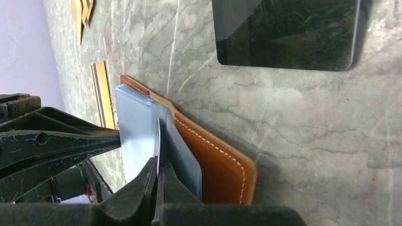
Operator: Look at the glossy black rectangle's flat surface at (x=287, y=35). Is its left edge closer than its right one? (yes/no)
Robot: no
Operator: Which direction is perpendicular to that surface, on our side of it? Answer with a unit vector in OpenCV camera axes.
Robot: x=-0.79, y=0.26, z=-0.55
